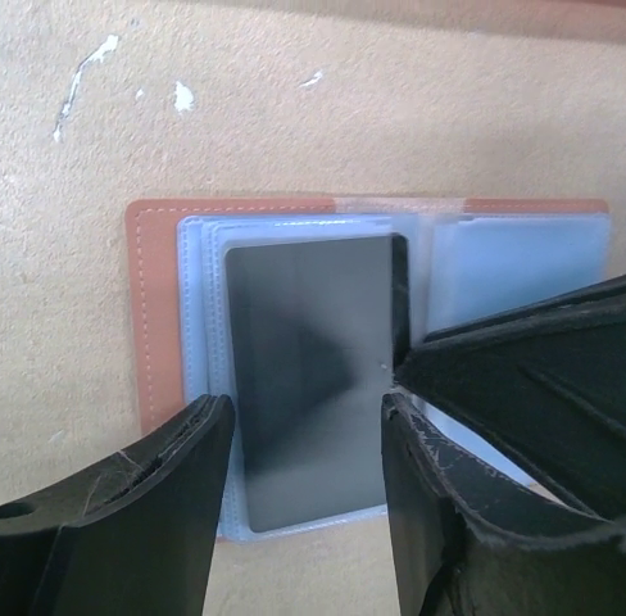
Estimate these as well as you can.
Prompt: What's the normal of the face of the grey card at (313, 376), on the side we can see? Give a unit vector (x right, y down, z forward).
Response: (0.24, 0.19, -0.95)

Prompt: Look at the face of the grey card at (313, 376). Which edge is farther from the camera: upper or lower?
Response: Lower.

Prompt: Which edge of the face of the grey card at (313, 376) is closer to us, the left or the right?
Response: Left.

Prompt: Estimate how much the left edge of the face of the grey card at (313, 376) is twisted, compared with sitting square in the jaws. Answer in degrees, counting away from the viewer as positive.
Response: -16

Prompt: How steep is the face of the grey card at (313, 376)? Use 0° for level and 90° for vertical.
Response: 2 degrees.

